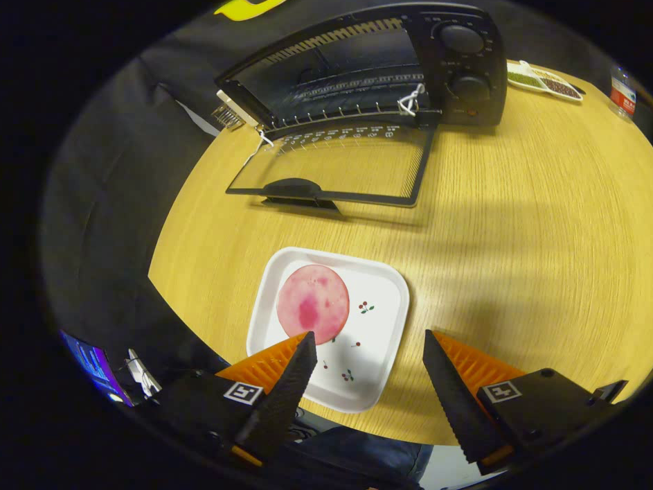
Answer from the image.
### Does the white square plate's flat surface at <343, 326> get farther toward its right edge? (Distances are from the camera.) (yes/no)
No

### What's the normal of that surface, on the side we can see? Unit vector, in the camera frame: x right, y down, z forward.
(-0.47, -0.25, -0.84)

